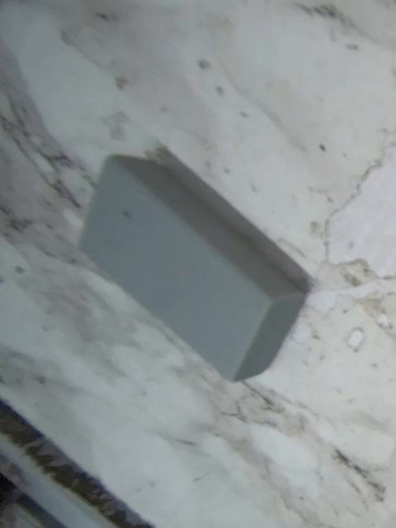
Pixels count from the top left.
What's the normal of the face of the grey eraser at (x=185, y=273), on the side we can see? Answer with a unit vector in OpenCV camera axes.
(-0.78, 0.10, -0.62)

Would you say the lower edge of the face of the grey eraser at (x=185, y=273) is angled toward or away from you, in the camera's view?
Away.

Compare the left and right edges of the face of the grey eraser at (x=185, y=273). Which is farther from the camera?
Left.

